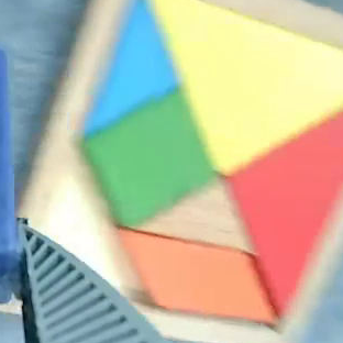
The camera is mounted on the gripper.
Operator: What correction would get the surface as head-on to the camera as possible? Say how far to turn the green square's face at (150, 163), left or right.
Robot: turn it left by 26°
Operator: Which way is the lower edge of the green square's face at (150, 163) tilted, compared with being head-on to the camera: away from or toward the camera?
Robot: away from the camera
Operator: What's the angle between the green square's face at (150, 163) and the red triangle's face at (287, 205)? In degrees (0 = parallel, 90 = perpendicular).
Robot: 2°
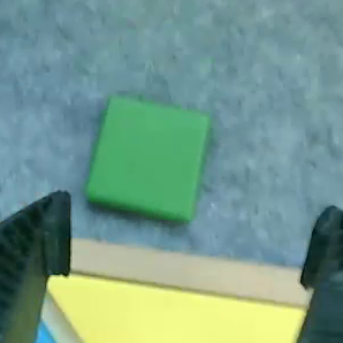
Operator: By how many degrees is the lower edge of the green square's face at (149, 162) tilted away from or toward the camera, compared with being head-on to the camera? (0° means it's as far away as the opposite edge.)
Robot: toward the camera by 13°
